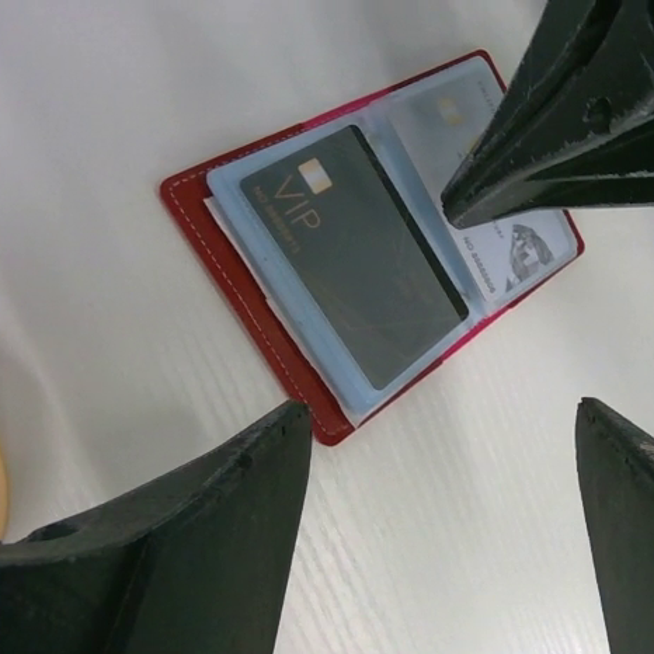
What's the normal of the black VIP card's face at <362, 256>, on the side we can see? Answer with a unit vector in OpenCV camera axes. [0.38, -0.16, -0.91]
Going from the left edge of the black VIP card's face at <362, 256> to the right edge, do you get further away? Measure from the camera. Yes
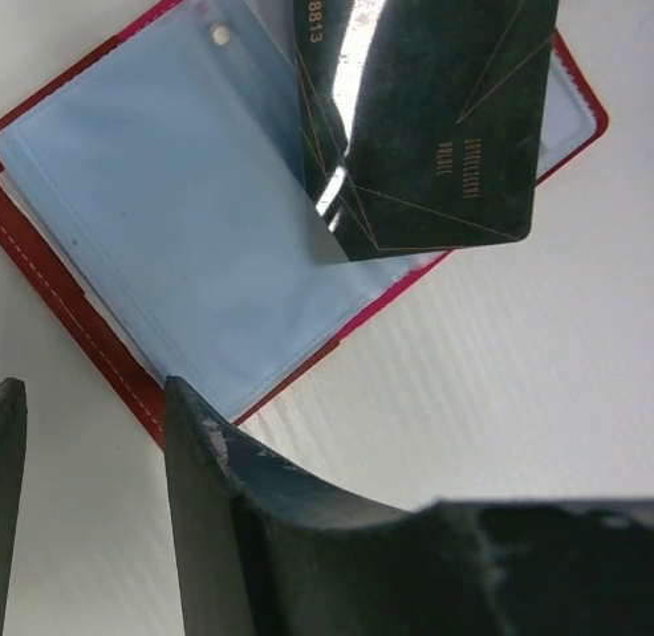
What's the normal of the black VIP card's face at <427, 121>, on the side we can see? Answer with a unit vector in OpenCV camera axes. [0.07, 0.34, -0.94]
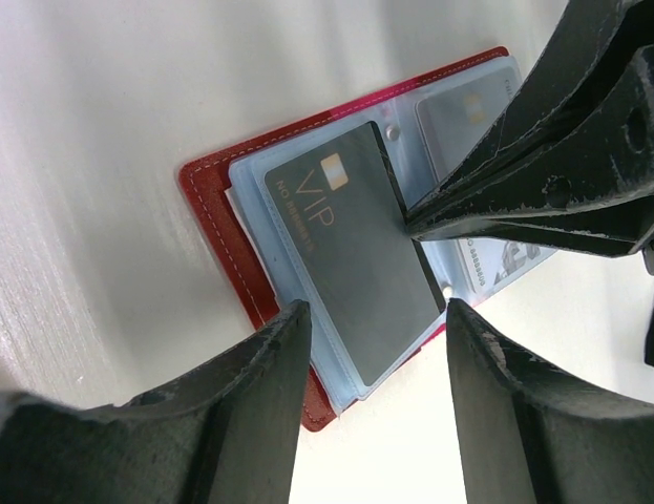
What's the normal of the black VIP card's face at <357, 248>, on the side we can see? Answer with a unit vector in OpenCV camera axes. [0.50, 0.03, -0.87]
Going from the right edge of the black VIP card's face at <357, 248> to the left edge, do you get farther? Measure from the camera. No
